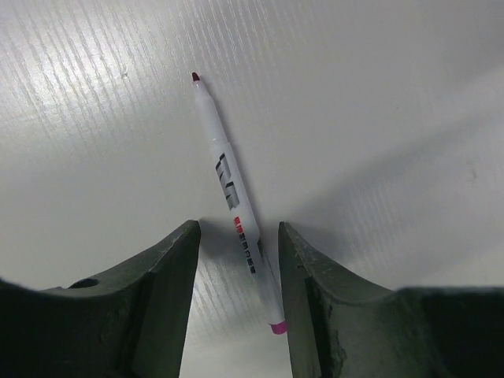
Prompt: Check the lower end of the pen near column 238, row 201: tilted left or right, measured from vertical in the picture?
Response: right

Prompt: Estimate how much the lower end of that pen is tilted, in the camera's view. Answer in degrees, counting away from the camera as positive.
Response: 15

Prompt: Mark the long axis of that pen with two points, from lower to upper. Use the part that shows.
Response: column 281, row 333 and column 195, row 72

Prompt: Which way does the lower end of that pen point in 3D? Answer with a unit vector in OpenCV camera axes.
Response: (0.30, 0.94, 0.18)

